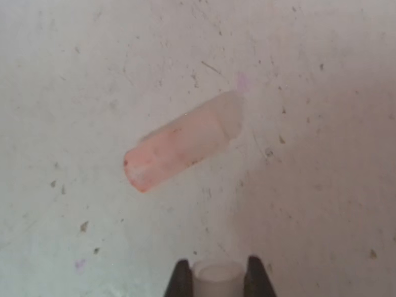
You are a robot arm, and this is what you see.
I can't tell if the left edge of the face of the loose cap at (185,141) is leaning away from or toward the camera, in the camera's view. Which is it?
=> away from the camera
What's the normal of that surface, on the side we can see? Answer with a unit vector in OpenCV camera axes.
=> x=-0.22, y=0.00, z=-0.98
